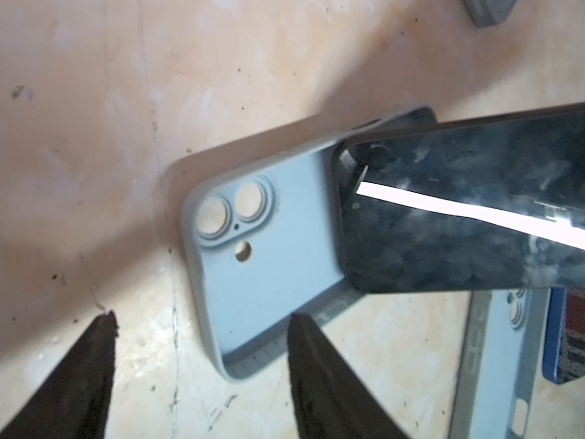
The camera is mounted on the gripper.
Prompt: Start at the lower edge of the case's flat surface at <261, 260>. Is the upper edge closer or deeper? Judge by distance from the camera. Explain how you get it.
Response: Normal (right, down, forward): x=0.65, y=0.19, z=-0.74
Result: closer

